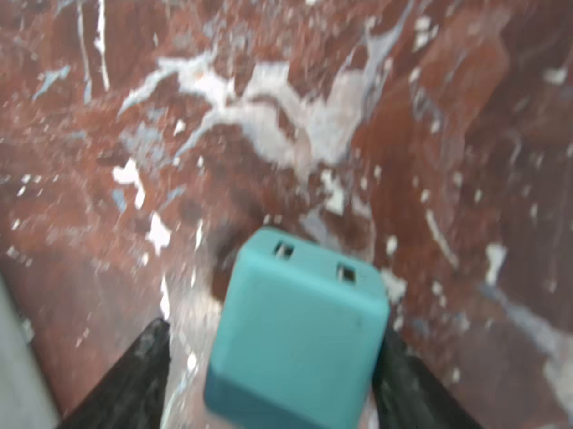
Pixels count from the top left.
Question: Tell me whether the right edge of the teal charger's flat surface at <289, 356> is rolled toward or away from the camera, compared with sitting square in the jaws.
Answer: Toward the camera.

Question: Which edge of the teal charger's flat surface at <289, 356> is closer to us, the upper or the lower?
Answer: The upper edge.

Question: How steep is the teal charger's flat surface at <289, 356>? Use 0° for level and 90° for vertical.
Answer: 7°.

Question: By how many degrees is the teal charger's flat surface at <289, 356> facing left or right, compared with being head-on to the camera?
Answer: 7° left.

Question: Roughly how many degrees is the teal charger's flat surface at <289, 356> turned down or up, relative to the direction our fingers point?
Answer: 28° up.

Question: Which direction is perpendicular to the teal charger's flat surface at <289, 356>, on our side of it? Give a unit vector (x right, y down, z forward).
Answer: [-0.11, 0.15, -0.98]

